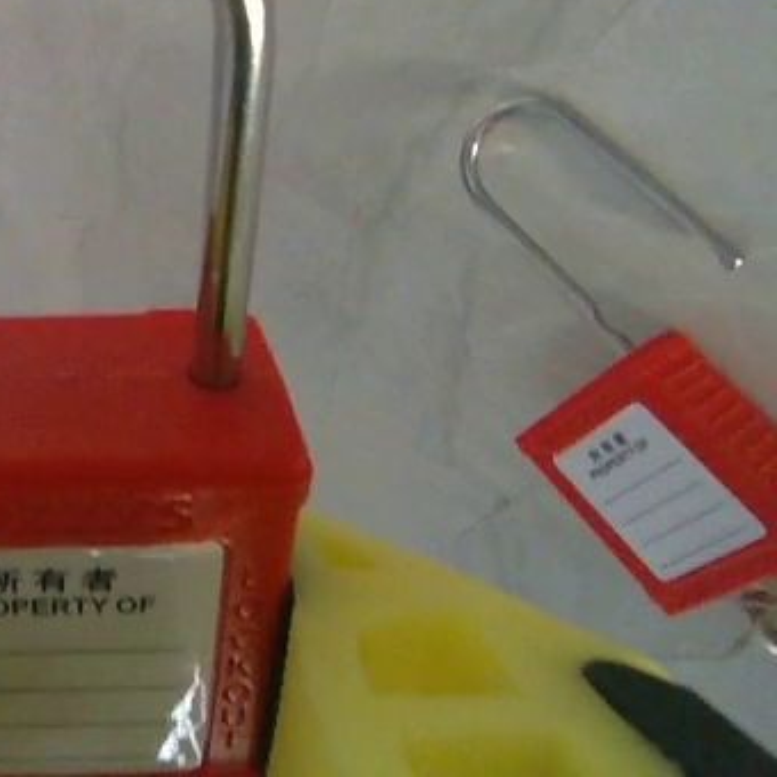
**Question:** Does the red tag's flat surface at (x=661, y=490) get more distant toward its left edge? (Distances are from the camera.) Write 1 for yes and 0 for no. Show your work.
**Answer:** Normal (right, down, forward): (-0.62, 0.37, -0.70)
Result: 1

